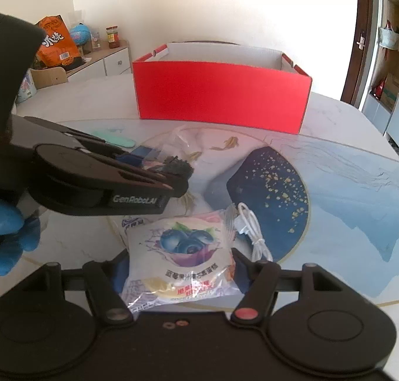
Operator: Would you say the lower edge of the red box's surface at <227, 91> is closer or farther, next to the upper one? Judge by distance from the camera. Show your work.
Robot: Normal (right, down, forward): x=-0.14, y=0.75, z=-0.64
Result: farther
